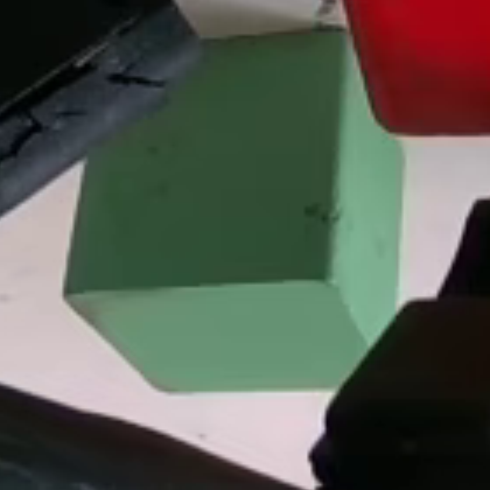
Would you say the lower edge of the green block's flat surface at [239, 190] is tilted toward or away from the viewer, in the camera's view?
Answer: toward
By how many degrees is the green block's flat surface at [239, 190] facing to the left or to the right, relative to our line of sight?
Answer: left by 19°
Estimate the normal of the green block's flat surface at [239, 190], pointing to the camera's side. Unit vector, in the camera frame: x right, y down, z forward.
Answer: (-0.28, -0.48, -0.84)
